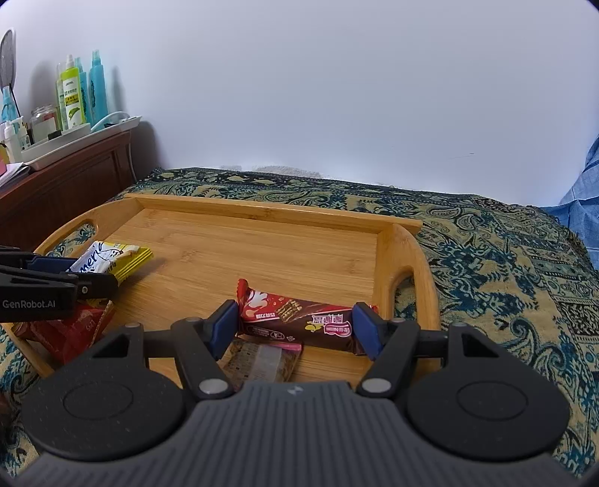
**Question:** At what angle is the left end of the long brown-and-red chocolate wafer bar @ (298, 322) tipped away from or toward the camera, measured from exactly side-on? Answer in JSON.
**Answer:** {"direction": "away", "degrees": 1}

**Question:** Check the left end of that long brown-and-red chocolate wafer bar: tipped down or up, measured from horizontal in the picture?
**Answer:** up

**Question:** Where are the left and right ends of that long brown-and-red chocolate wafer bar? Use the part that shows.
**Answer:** (231, 305) and (367, 335)

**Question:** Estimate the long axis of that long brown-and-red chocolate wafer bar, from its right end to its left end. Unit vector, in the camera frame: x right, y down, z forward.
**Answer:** x=-0.98, y=-0.20, z=0.08

